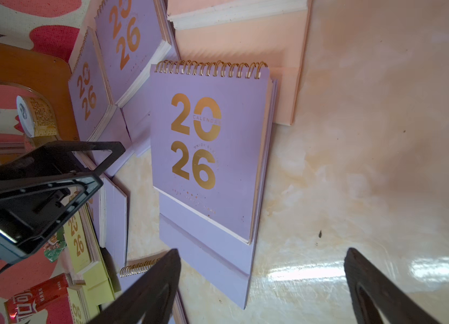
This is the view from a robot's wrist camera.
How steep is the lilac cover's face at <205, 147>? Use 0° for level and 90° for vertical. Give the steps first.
Normal (right, down, forward): (-0.65, 0.16, -0.74)
Up: (-0.66, 0.11, -0.74)
Result: 3 deg.
